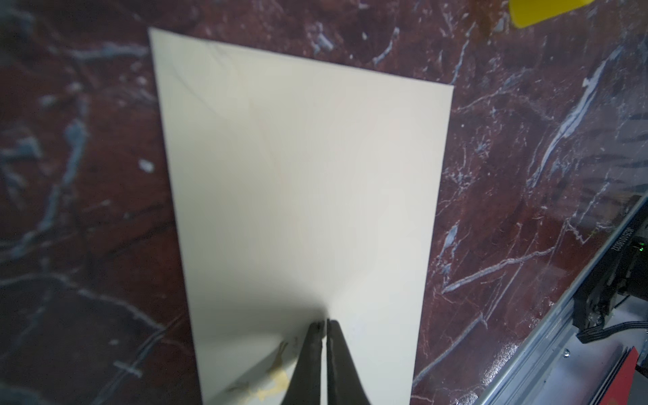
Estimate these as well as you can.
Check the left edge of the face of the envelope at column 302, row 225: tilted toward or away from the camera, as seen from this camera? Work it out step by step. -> Normal (right, down, forward): (0.44, 0.23, -0.87)
Result: toward
